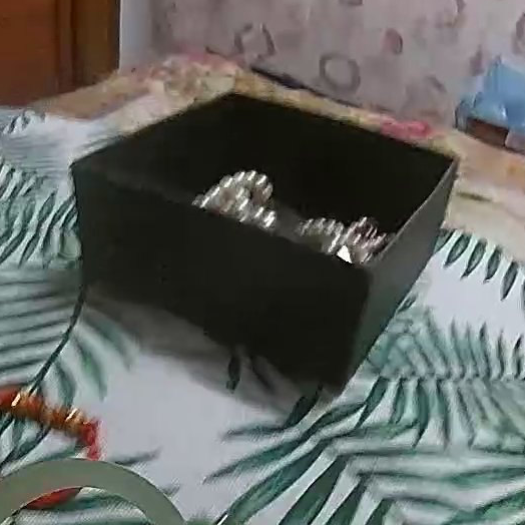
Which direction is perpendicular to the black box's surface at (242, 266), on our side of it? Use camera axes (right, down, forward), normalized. [-0.48, 0.44, -0.76]
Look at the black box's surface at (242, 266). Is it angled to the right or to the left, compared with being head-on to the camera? Left.
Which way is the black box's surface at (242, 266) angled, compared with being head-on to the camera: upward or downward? Down.
